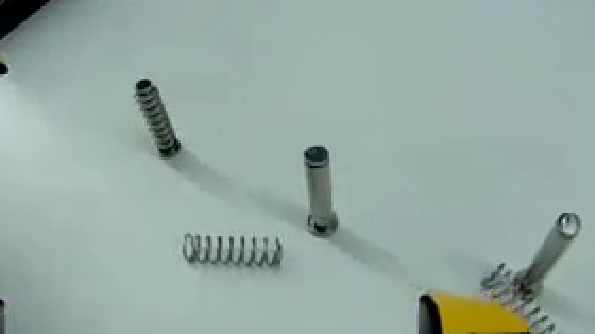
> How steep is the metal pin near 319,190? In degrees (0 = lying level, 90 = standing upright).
90 degrees
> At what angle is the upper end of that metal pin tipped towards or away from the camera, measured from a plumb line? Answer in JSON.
{"direction": "none", "degrees": 0}
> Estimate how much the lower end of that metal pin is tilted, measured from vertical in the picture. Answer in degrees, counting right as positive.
6
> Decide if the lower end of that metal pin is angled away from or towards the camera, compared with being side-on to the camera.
away
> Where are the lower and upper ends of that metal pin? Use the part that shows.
323,235 and 314,145
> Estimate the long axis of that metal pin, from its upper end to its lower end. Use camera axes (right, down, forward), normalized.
[0.10, 0.64, 0.76]
